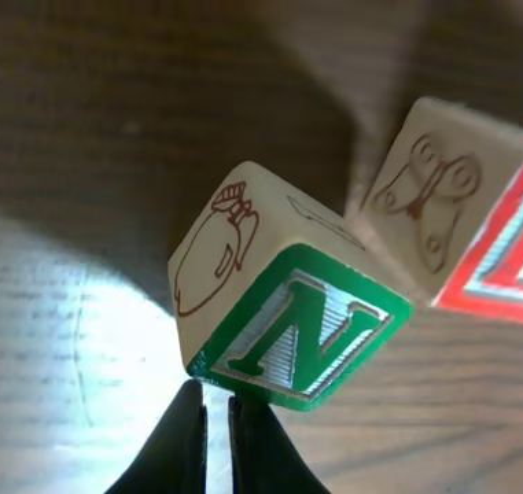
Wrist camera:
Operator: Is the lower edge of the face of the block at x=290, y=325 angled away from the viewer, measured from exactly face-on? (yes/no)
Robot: Yes
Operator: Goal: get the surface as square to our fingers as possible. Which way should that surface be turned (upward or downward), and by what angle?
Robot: Turn it up by 3 deg
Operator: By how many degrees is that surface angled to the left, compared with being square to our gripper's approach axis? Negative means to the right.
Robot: -6
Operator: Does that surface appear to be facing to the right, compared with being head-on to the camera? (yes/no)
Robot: Yes
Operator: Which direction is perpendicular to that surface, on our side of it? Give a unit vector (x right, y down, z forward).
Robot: x=0.19, y=0.48, z=-0.86
